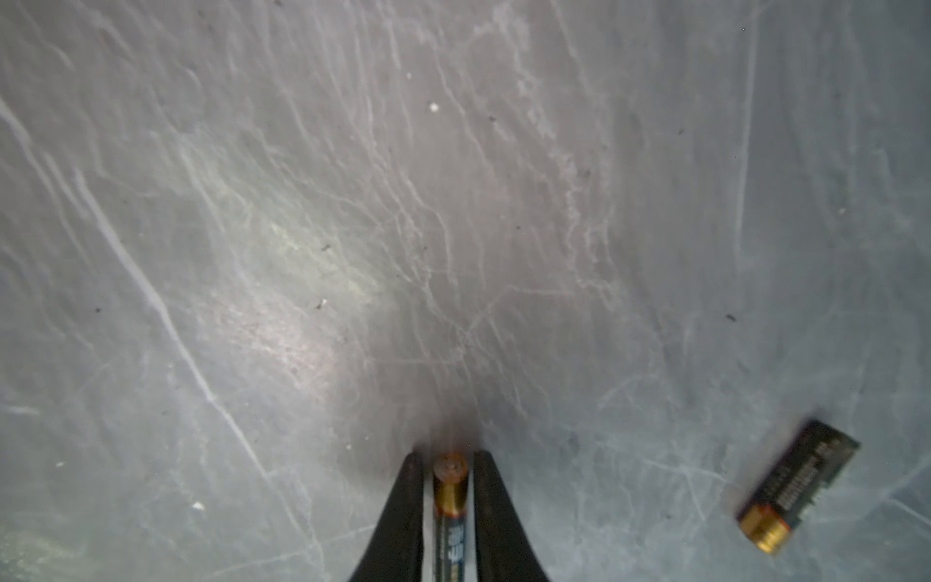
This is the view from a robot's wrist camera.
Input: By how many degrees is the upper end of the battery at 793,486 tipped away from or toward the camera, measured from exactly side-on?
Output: toward by 8°
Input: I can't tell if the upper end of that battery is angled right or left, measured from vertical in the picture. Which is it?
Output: right
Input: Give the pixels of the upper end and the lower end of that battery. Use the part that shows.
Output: 834,428 and 752,542
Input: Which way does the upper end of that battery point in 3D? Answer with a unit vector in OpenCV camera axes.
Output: x=0.45, y=-0.88, z=-0.17
